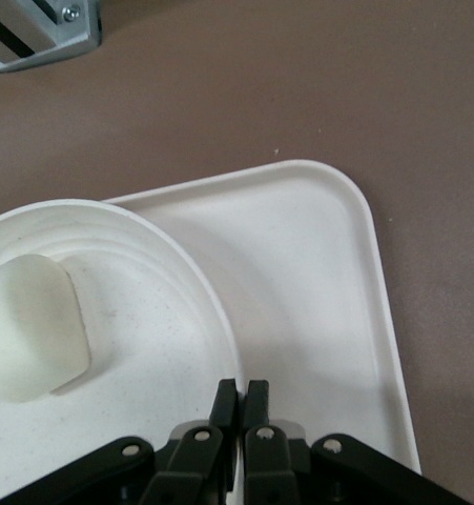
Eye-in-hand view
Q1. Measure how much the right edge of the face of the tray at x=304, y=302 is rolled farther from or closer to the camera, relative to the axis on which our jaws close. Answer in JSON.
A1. {"direction": "closer", "degrees": 11}

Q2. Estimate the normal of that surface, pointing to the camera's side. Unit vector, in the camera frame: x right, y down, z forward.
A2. (-0.27, -0.19, -0.94)

